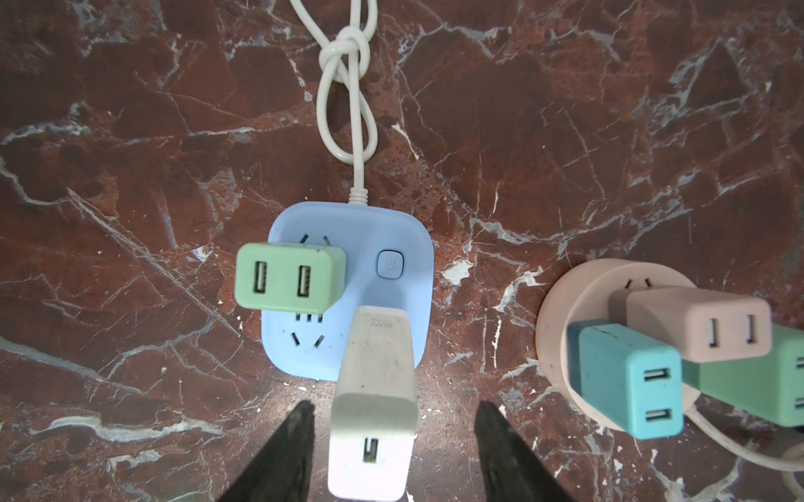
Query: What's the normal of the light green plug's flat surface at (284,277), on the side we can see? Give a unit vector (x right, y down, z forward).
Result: (0.05, 0.03, -1.00)
